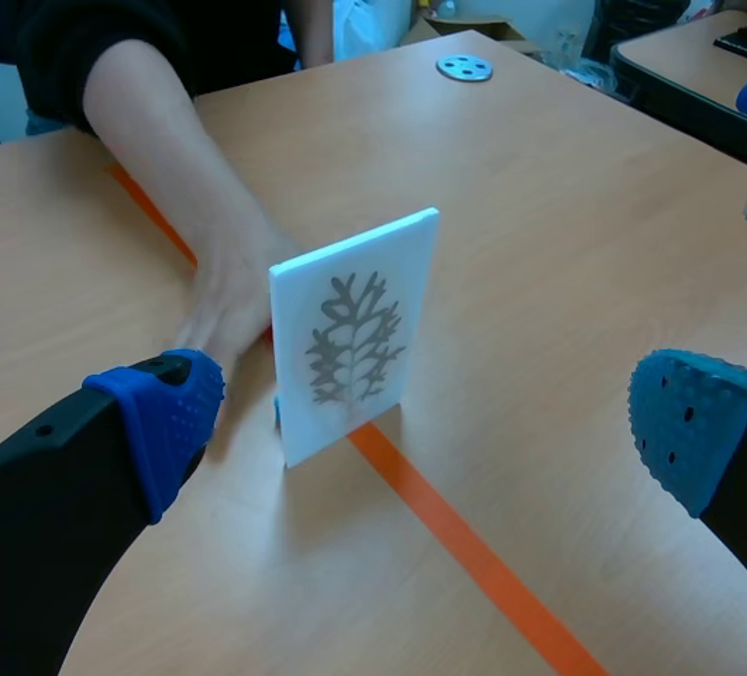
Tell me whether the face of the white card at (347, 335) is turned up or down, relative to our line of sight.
Down
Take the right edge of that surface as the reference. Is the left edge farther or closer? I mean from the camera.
Closer
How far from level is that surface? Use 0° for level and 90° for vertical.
88 degrees
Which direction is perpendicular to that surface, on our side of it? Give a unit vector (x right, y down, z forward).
(0.60, 0.61, -0.51)
